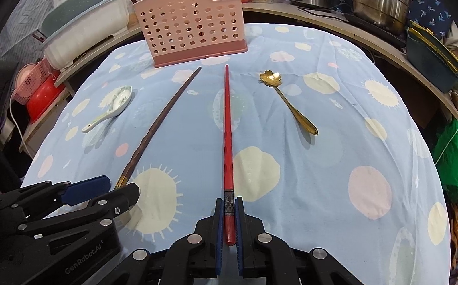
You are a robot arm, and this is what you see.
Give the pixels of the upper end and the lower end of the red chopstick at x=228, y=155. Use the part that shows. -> x=226, y=64 and x=230, y=246
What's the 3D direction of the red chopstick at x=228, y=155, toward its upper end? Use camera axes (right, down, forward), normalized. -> x=-0.02, y=-0.75, z=0.66
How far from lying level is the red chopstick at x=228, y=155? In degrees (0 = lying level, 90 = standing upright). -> 3°.
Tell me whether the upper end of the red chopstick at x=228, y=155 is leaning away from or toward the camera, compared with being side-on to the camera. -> Away.
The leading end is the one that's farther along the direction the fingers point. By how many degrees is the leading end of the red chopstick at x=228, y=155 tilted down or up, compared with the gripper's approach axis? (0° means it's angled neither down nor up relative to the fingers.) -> 40° up.
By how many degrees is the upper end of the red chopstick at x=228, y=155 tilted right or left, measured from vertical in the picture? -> 1° left.
